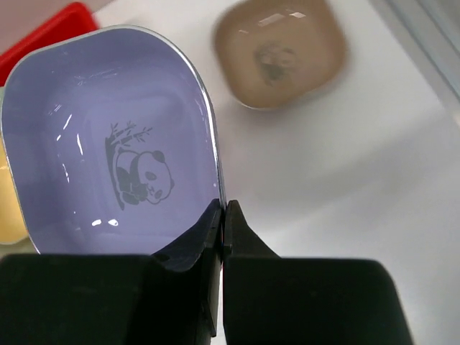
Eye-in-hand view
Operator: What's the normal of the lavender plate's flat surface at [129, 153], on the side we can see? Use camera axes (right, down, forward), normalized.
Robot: [-0.23, 0.21, -0.95]
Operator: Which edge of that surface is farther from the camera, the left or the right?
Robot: left
